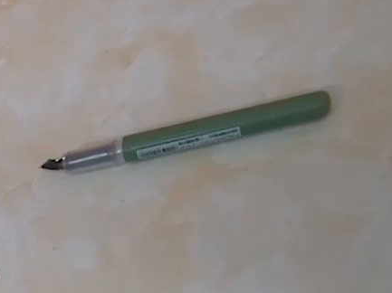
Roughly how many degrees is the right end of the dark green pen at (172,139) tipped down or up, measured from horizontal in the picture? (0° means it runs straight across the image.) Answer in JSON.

{"direction": "up", "degrees": 13}

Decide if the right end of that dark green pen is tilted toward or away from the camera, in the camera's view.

toward

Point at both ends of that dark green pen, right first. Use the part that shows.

(330,102) and (42,169)

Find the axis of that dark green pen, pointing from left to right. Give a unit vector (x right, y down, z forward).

[0.96, -0.14, -0.23]

